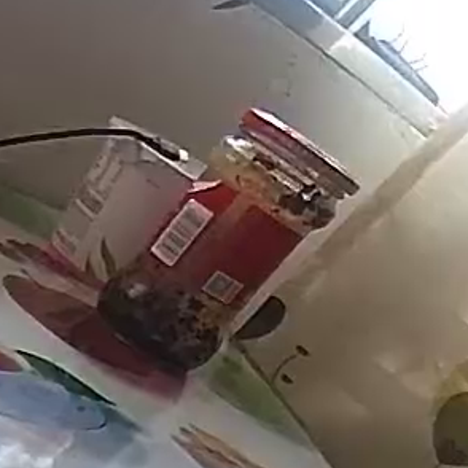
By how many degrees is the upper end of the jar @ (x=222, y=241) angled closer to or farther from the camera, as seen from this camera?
Closer to the camera by 7°
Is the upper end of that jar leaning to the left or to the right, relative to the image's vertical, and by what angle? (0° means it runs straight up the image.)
To the right by 37°
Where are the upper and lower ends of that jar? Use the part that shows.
(x=304, y=136) and (x=143, y=350)
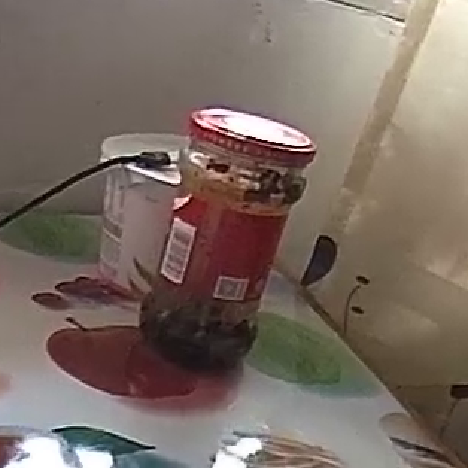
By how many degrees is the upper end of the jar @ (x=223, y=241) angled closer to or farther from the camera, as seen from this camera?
Closer to the camera by 19°
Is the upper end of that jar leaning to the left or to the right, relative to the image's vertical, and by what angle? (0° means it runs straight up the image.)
To the right by 16°
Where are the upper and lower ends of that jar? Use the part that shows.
(x=260, y=117) and (x=187, y=366)
